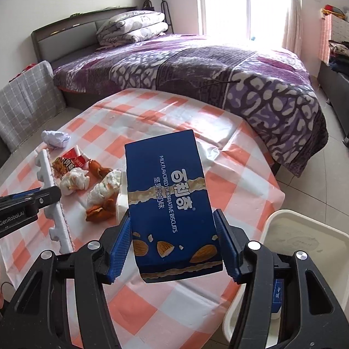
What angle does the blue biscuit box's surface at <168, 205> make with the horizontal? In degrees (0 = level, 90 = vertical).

18 degrees

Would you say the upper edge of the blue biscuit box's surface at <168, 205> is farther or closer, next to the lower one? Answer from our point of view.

farther

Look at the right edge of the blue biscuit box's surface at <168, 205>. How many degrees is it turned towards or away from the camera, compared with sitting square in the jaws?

5 degrees towards

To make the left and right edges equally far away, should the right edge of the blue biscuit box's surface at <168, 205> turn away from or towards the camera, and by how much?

turn it 7 degrees away from the camera

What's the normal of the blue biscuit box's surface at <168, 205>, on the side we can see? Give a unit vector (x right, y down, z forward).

(-0.08, -0.34, -0.94)

